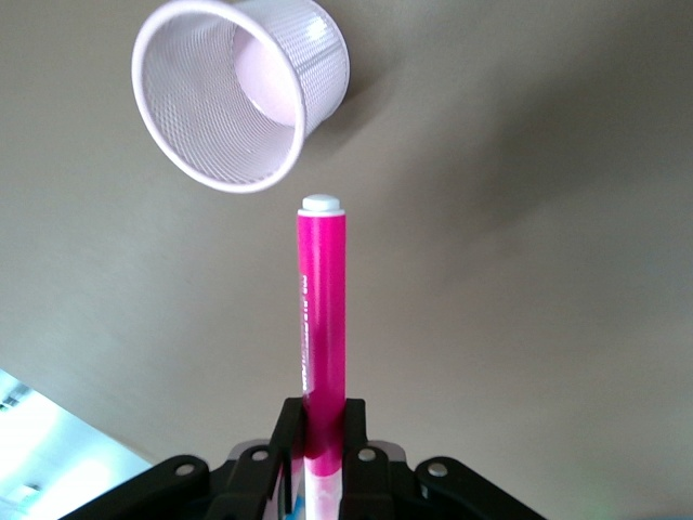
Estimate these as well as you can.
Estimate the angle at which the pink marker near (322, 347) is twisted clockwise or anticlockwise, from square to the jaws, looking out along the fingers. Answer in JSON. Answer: {"direction": "clockwise", "degrees": 2}
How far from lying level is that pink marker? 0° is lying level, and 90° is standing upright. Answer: 20 deg.
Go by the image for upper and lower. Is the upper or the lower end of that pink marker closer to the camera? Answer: Upper.
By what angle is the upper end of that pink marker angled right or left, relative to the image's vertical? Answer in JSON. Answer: {"direction": "none", "degrees": 0}
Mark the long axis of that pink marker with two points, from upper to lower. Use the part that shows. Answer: (323, 195) and (322, 519)
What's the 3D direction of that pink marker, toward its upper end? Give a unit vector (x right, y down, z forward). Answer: (0.02, -0.97, -0.24)
